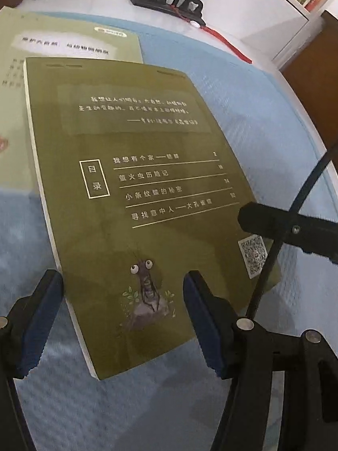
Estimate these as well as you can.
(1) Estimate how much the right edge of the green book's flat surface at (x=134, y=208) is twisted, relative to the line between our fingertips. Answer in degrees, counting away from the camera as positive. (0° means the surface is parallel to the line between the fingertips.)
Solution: 18
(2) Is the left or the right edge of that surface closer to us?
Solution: left
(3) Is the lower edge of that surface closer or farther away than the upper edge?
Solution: closer
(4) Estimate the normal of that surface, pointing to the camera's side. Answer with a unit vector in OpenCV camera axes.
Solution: [0.49, -0.32, -0.81]
